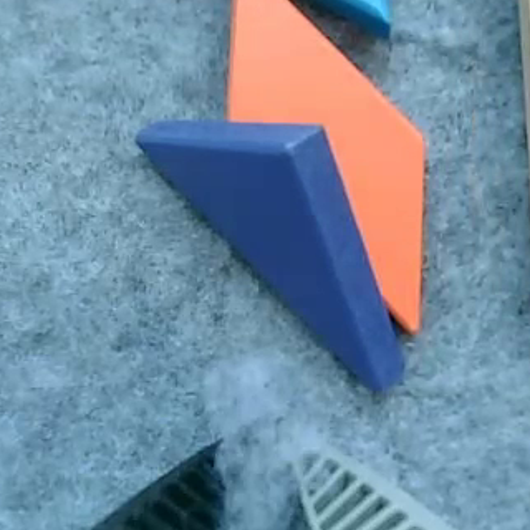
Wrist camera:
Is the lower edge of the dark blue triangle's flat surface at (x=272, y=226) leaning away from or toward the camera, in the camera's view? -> away from the camera
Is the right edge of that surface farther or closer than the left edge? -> closer
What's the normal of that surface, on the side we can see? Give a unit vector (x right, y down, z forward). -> (-0.70, 0.55, -0.44)
